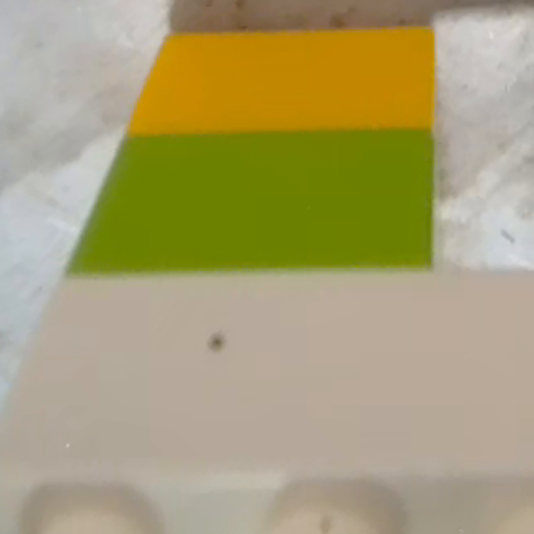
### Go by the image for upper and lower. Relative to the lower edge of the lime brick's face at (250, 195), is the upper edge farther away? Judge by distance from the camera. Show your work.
Normal (right, down, forward): (-0.06, -0.70, -0.71)
Result: Yes.

